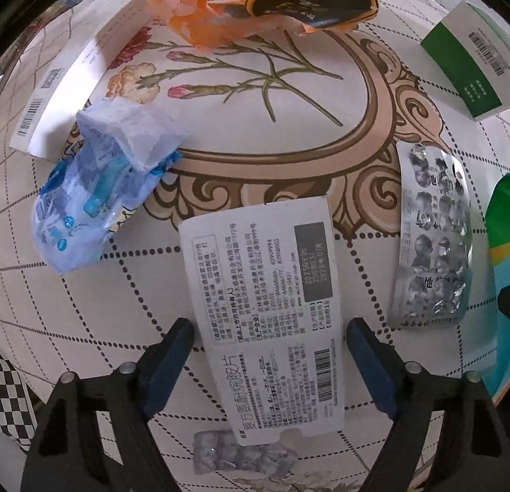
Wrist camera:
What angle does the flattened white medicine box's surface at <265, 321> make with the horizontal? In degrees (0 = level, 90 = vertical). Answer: 1°.
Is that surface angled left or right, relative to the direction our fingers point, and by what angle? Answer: 2° right.
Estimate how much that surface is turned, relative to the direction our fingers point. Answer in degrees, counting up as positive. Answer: 10
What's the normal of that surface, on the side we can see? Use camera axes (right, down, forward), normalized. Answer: [-0.01, 0.05, -1.00]
